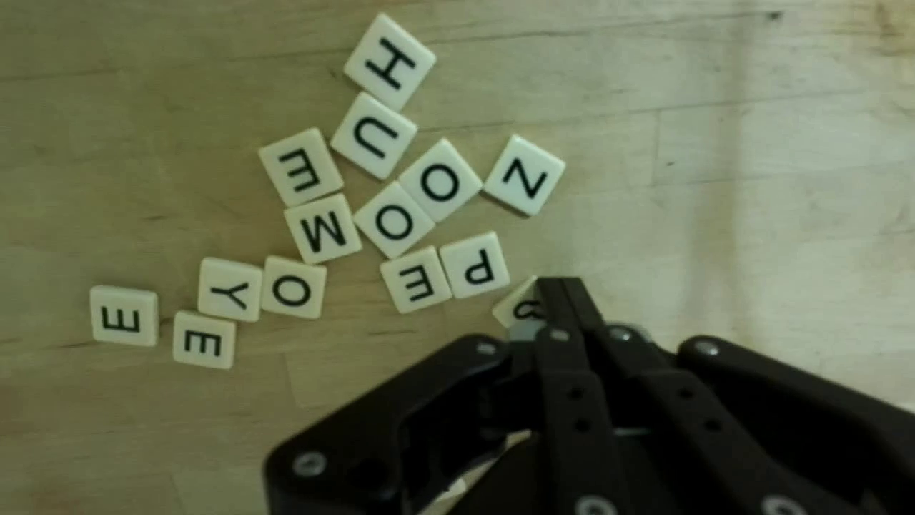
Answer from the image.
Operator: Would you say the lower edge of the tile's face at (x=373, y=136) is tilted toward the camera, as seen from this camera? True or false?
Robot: False
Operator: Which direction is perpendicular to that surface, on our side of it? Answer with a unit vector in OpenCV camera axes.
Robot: [0.05, 0.38, -0.92]
